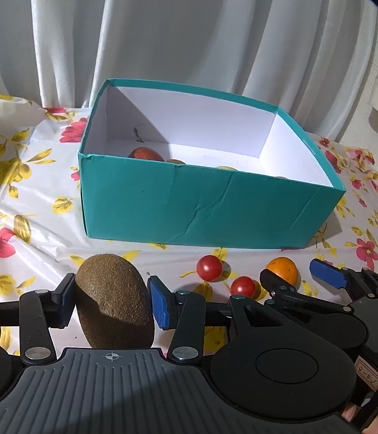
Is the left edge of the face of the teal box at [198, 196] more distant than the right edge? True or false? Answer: False.
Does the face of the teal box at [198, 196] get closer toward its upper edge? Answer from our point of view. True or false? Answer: True.
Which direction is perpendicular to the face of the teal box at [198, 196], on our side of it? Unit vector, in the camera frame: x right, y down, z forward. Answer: [0.12, 0.76, -0.64]
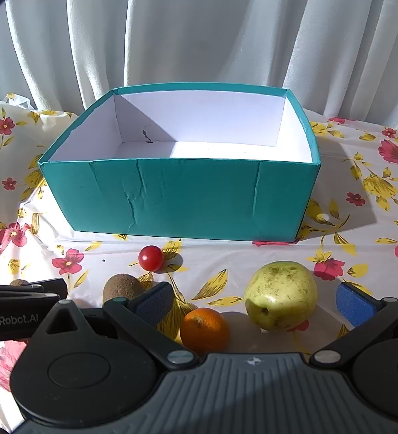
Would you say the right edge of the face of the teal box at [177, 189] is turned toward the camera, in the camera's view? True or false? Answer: True.
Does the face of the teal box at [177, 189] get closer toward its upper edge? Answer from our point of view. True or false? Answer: True.
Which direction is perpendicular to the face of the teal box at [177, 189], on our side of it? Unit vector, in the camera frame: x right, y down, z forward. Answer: [-0.12, 0.74, -0.66]
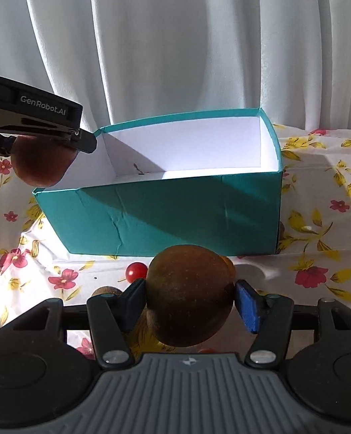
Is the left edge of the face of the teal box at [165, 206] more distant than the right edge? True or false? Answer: True.
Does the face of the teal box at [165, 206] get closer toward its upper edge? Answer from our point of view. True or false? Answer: True.
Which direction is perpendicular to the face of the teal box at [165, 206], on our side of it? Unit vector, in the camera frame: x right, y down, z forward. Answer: [-0.17, 0.66, -0.73]
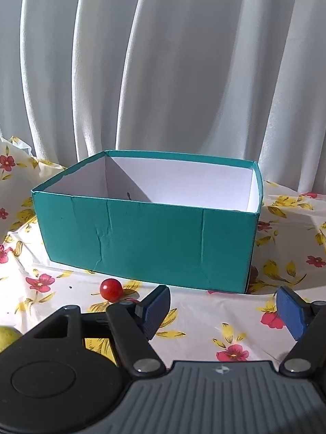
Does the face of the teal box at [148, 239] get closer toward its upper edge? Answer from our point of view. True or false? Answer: True.
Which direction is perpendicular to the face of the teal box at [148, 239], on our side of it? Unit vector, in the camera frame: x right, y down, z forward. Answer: [-0.28, 0.46, -0.84]
